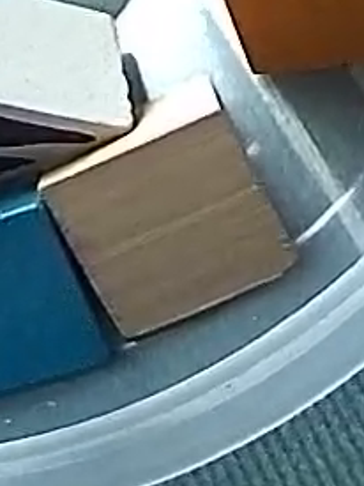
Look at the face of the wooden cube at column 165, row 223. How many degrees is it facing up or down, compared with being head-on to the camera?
Down by 19°

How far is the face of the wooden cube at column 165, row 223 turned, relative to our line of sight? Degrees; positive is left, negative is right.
-4

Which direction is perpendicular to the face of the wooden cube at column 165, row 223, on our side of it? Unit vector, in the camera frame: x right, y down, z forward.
(0.08, 0.34, -0.94)

